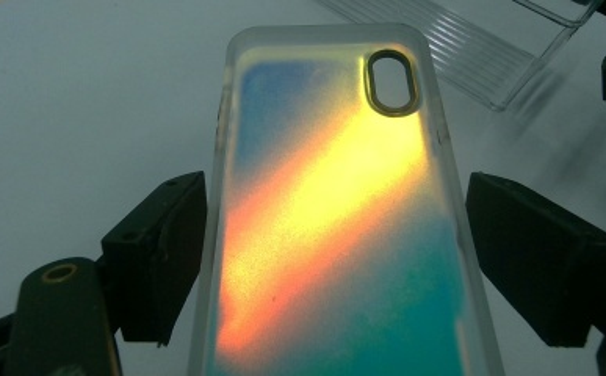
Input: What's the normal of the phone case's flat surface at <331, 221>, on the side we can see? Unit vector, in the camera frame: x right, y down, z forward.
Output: [-0.01, -0.44, -0.90]
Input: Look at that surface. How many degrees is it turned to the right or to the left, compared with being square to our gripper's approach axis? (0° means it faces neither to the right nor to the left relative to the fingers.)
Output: To the left by 1°.
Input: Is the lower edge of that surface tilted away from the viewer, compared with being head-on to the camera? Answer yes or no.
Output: No.
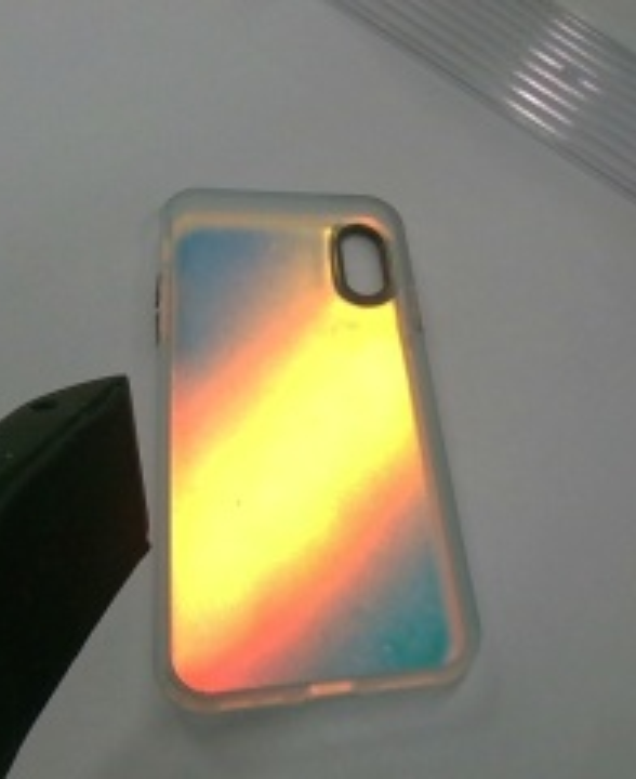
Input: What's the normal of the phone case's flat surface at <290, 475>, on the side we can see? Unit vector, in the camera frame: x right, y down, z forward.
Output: [0.12, -0.49, -0.86]
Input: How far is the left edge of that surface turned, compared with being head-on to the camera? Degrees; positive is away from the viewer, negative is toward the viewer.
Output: -5
